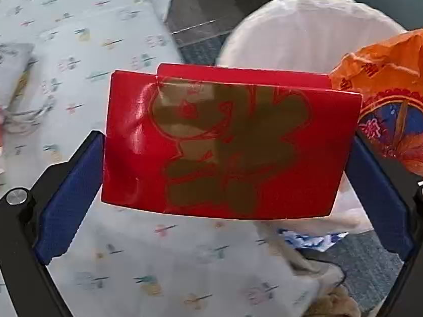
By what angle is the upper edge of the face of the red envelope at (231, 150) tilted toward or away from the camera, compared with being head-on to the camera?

23 degrees toward

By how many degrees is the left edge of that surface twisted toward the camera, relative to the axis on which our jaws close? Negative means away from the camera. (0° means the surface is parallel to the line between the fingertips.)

-2

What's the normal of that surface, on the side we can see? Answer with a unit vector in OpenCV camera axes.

(-0.05, 0.41, -0.91)

